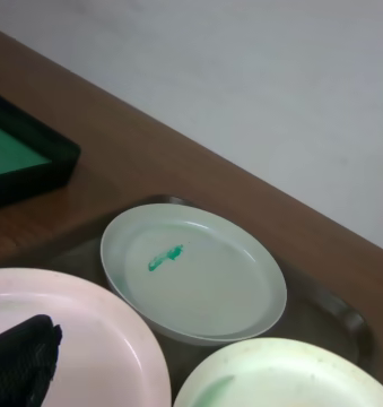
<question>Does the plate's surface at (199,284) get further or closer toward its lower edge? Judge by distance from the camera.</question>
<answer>closer</answer>
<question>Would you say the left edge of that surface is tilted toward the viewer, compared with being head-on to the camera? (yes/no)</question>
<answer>yes</answer>
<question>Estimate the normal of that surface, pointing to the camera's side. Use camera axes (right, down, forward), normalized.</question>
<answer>x=0.33, y=-0.80, z=-0.51</answer>
